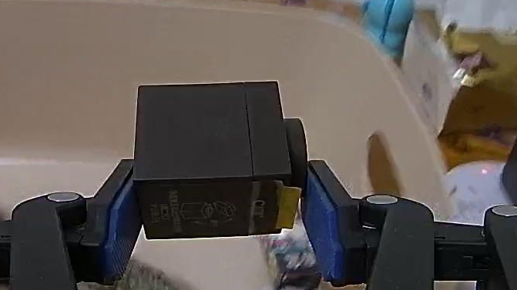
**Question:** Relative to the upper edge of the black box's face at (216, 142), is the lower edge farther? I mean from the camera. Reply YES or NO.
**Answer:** NO

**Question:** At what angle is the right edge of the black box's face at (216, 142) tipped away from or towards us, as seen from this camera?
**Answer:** 1 degree away.

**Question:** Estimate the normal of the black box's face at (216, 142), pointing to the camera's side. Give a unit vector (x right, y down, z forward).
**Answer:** (0.06, -0.65, -0.76)

